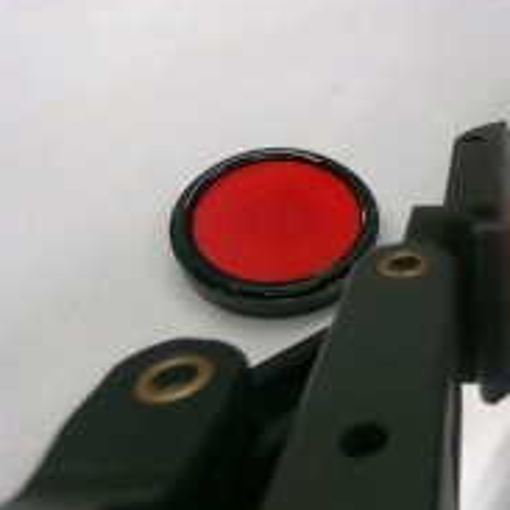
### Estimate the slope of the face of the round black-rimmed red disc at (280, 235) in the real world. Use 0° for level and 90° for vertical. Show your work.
Normal (right, down, forward): (-0.10, -0.59, -0.80)
Up: (-0.10, -0.59, -0.80)
Result: 0 degrees

